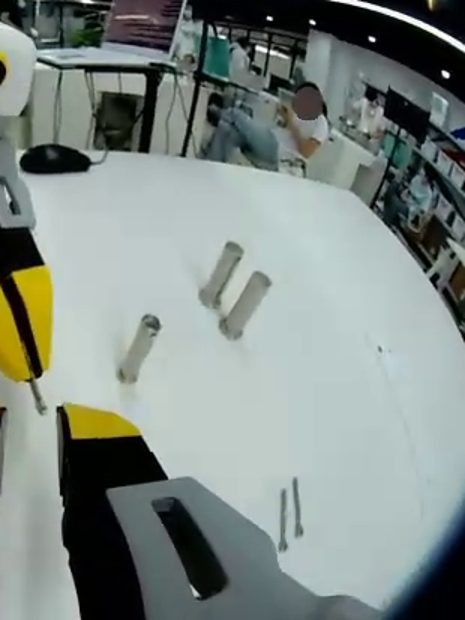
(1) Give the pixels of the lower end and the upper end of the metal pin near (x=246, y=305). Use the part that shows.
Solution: (x=225, y=336) and (x=265, y=274)
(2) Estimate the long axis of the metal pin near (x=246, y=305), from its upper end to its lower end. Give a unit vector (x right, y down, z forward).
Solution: (-0.46, 0.67, 0.59)
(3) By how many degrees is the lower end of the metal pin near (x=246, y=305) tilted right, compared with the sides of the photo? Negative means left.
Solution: -33
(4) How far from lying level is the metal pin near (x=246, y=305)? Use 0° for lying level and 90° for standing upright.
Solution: 89°.
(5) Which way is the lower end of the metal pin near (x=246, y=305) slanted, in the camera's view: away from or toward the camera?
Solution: Away.
